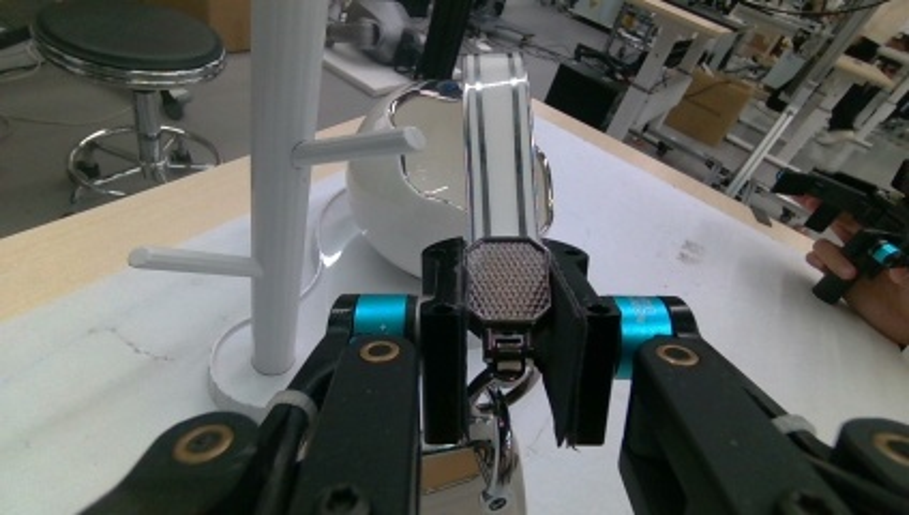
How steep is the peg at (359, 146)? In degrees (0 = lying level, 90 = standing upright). 34 deg
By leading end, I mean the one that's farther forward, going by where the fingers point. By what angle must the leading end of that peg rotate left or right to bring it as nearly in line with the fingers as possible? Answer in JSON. {"turn": "right", "degrees": 50}
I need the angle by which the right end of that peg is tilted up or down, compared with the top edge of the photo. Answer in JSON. {"direction": "up", "degrees": 8}
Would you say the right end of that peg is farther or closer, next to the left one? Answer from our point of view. closer
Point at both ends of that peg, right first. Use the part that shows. (423, 137) and (291, 155)
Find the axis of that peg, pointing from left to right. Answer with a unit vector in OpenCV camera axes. [0.76, 0.07, -0.64]
